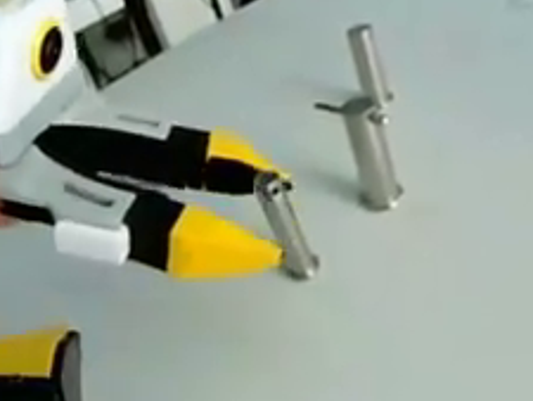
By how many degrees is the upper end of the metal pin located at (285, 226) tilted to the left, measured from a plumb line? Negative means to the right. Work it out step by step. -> Ends: upper (265, 172); lower (306, 279)
Axis, lower to upper (right, down, forward): (-0.30, -0.76, -0.58)
Up: (-0.32, -0.76, -0.57)
Result: -1
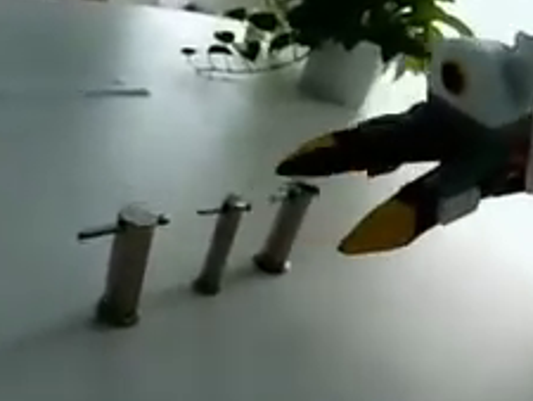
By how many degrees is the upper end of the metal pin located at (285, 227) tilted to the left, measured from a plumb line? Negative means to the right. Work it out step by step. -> Ends: upper (303, 181); lower (268, 273)
Axis, lower to upper (right, down, forward): (0.33, -0.90, -0.30)
Up: (0.32, -0.85, -0.42)
Result: 1
